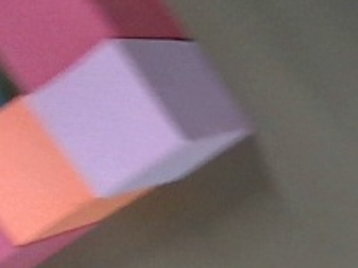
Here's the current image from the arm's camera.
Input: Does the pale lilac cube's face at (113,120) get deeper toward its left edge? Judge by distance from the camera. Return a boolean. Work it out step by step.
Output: Normal (right, down, forward): x=-0.55, y=0.10, z=-0.83
Result: true
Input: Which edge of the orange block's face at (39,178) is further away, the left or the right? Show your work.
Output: Normal (right, down, forward): x=-0.57, y=0.12, z=-0.82
Result: the left edge
